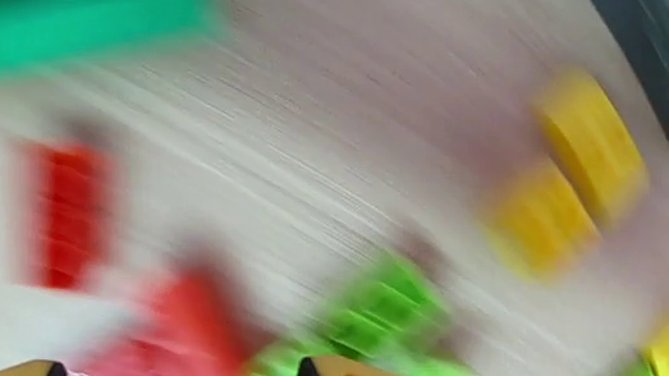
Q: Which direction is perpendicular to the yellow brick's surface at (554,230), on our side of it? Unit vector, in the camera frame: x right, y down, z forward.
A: [0.01, -0.07, -1.00]
